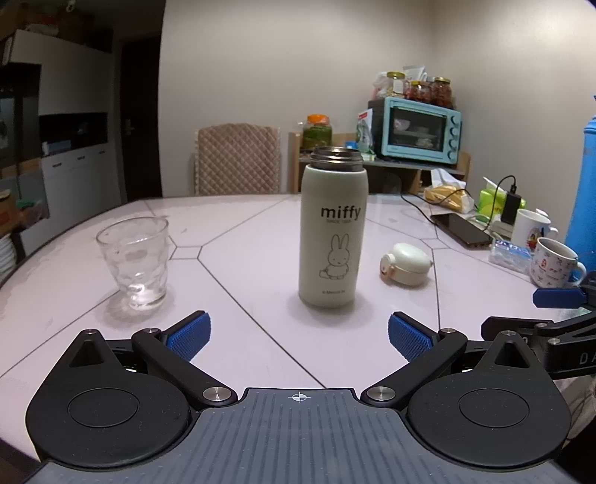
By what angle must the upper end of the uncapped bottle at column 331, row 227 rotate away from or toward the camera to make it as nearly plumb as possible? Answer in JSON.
{"turn": "toward", "degrees": 2}
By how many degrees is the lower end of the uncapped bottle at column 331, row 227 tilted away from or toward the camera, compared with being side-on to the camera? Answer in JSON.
{"direction": "away", "degrees": 20}
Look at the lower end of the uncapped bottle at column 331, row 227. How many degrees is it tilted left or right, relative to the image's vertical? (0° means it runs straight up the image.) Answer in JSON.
{"direction": "left", "degrees": 4}
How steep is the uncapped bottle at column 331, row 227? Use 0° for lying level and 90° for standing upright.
88°
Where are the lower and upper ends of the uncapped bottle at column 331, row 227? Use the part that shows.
column 324, row 308 and column 336, row 146
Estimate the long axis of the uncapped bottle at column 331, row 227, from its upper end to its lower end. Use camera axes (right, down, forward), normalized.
x=-0.03, y=0.93, z=0.37
